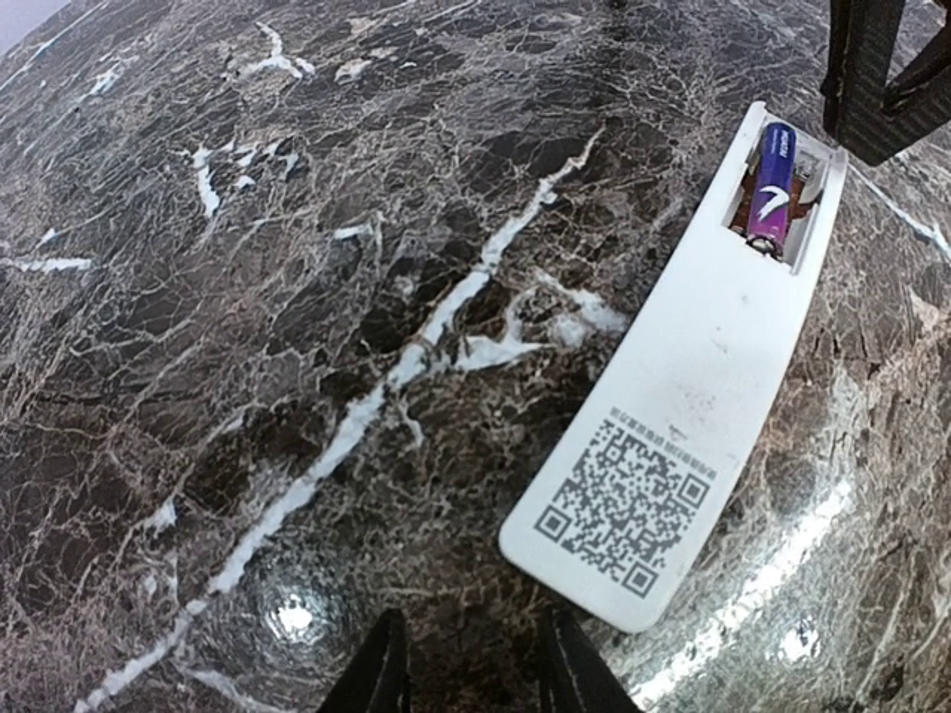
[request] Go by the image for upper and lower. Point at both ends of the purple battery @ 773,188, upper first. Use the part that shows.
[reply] 780,122 and 763,253
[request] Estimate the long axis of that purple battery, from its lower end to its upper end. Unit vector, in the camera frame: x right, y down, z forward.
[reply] [0.40, -0.89, 0.23]
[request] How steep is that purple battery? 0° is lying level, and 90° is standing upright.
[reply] 6°
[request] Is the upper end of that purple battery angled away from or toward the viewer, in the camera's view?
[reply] Away
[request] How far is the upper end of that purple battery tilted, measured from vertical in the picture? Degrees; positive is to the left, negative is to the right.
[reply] -8
